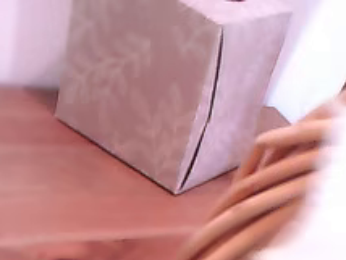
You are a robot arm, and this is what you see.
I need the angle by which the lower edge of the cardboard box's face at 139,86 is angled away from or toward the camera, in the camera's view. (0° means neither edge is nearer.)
14° away
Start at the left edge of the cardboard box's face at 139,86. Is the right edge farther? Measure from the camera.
no
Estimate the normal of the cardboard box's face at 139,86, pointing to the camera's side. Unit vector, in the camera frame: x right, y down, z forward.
(-0.58, 0.22, -0.78)
